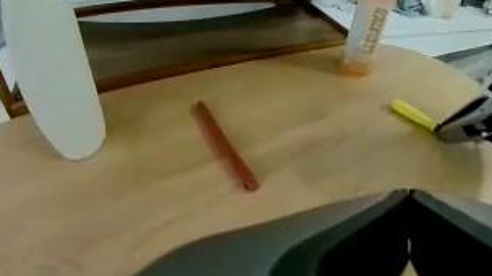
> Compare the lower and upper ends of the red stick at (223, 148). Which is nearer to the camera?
The lower end
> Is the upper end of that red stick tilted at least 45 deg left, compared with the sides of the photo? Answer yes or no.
No
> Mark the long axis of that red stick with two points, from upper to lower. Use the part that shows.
(195, 103) and (254, 191)
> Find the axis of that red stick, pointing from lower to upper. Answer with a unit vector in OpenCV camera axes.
(-0.48, -0.62, 0.62)
